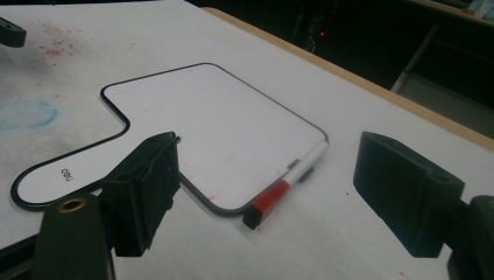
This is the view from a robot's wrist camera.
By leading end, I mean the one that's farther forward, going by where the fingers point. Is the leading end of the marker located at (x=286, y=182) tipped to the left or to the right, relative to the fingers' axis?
right
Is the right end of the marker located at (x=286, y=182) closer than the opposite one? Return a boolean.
false
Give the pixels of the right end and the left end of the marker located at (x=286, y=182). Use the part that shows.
(x=327, y=142) and (x=245, y=222)
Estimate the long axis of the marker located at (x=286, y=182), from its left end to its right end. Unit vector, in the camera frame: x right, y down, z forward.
(0.61, -0.36, 0.71)
